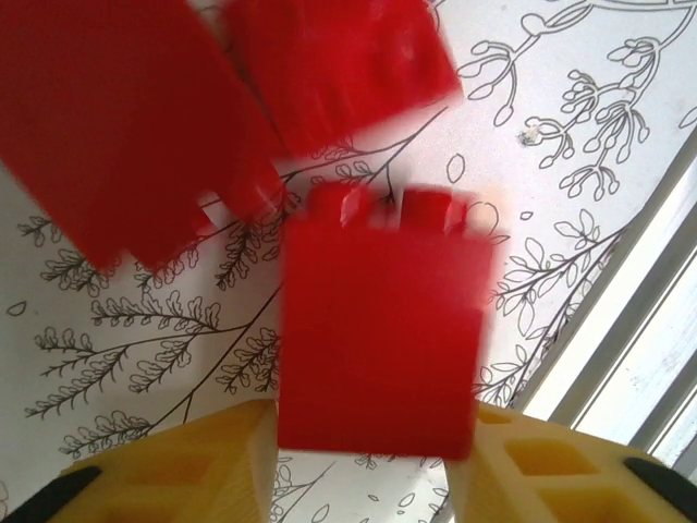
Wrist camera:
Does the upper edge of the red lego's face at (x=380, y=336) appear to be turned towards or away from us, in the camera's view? Towards.
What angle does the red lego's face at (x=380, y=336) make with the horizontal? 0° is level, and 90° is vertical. 12°.
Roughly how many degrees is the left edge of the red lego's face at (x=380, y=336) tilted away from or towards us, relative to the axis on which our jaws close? 1° towards.
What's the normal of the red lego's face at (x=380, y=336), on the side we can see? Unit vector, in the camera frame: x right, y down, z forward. x=0.00, y=0.12, z=-0.99
